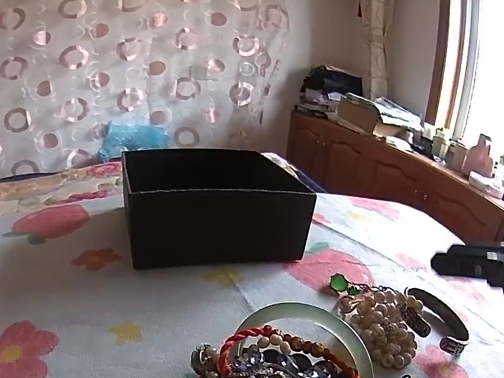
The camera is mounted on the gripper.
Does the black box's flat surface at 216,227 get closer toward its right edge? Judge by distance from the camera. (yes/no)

no

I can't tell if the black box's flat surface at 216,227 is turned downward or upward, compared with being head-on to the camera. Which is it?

down

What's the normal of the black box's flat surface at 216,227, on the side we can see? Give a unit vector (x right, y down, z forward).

[0.33, 0.34, -0.88]

